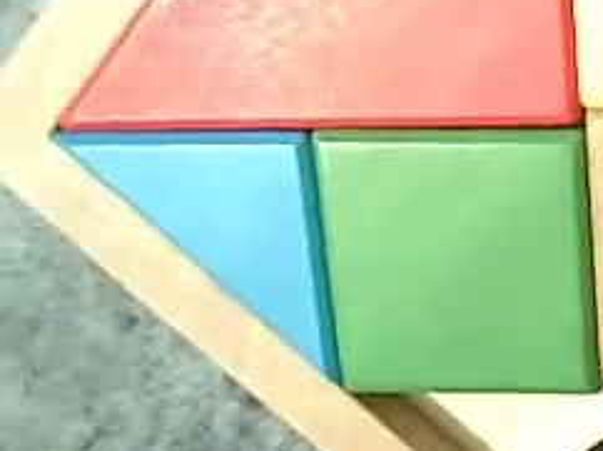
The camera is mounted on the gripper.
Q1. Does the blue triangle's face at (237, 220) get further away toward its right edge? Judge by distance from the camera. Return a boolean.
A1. False

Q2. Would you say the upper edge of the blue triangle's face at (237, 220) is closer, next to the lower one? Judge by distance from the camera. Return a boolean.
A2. True

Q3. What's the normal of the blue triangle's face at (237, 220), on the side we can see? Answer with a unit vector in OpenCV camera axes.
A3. [-0.47, 0.28, -0.84]

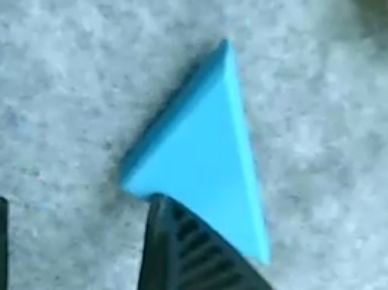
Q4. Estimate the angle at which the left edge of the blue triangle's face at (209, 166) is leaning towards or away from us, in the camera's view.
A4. Towards us by 8 degrees

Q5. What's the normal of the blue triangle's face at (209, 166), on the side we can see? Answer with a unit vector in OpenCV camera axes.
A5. [0.09, 0.56, -0.82]

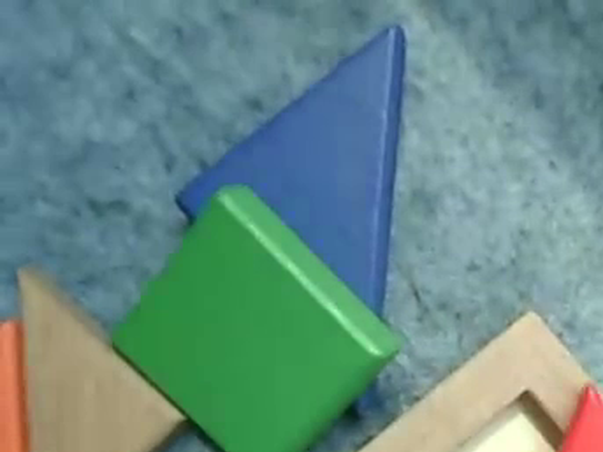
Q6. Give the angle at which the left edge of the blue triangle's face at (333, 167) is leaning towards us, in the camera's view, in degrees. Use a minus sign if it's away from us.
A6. -10

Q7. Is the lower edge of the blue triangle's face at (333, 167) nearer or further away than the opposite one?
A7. Nearer

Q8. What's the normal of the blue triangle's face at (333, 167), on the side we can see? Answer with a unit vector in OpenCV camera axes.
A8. [-0.20, -0.17, -0.96]

